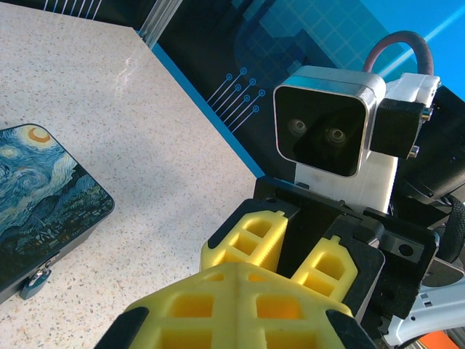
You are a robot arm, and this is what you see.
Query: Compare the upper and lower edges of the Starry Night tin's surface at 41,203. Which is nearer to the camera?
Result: lower
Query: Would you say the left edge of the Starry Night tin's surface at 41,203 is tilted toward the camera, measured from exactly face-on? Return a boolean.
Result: true
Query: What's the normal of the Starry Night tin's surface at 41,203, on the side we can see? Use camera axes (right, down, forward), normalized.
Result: x=0.65, y=-0.56, z=-0.52
